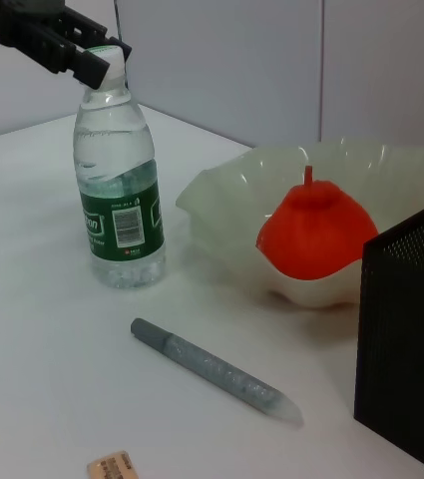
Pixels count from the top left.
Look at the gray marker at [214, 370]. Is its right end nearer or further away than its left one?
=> nearer
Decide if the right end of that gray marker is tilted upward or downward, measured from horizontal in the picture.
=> downward
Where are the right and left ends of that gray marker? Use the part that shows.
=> [303, 420] and [132, 323]
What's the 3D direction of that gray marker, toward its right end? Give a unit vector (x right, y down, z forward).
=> (0.76, 0.28, -0.58)
